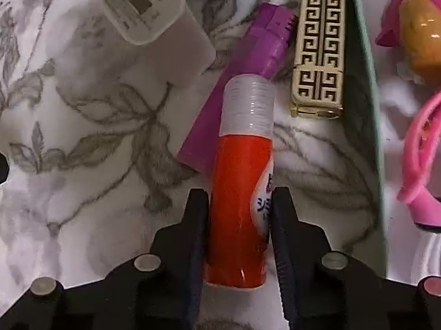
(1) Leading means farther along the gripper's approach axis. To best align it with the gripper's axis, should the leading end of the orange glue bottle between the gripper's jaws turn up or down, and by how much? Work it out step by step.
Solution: Ends: upper x=252, y=74; lower x=232, y=287
Axis, lower to upper (right, down, forward): (0.10, -0.97, 0.22)
Fingers: (0.04, -0.41, 0.91)
Result: Turn it down by 53°.
